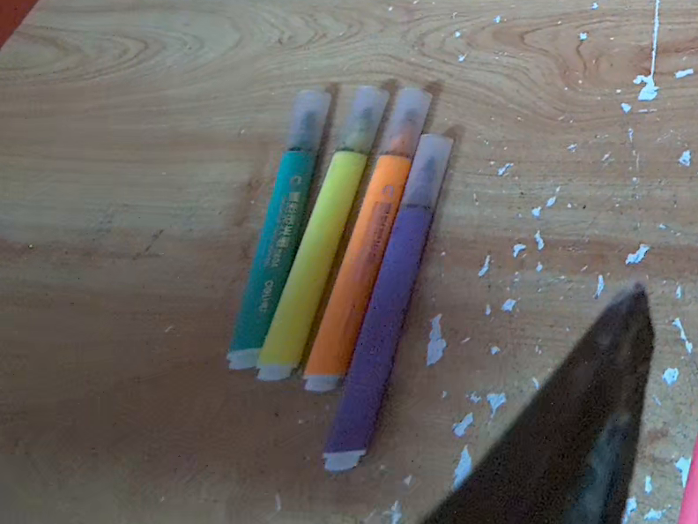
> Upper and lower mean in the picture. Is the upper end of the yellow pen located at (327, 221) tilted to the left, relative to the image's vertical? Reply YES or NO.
NO
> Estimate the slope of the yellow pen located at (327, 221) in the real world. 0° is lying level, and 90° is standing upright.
0°
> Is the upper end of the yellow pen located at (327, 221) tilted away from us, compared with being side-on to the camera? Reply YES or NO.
YES
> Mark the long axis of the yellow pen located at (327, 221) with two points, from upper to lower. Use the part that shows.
(374, 87) and (271, 380)
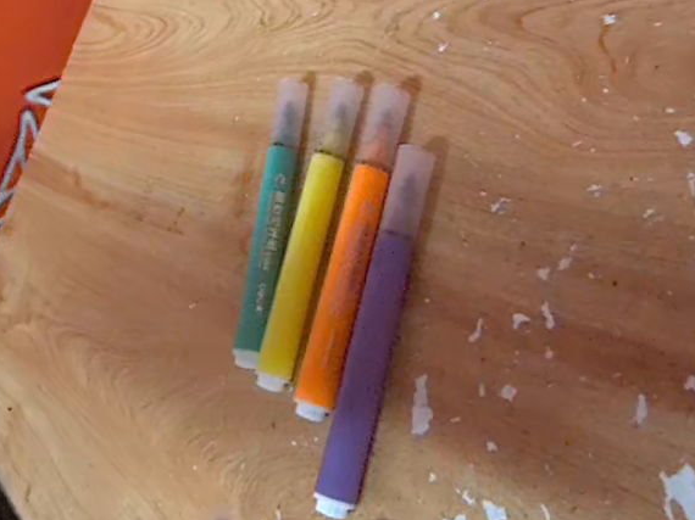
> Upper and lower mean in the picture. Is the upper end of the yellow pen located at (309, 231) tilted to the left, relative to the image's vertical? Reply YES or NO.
NO
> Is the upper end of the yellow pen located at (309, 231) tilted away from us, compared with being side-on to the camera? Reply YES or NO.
YES
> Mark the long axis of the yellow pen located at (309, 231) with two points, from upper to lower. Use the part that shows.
(348, 79) and (268, 391)
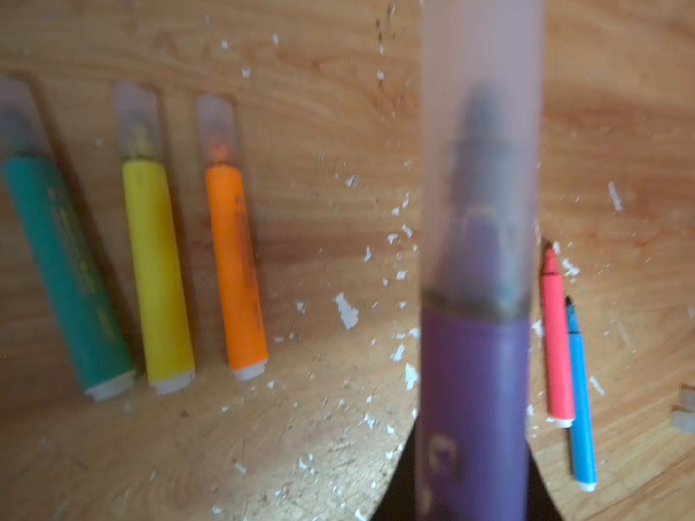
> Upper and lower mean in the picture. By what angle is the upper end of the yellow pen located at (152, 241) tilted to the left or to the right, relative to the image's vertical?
7° left
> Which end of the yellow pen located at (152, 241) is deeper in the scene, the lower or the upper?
upper
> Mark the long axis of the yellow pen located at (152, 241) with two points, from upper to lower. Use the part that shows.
(132, 83) and (171, 392)
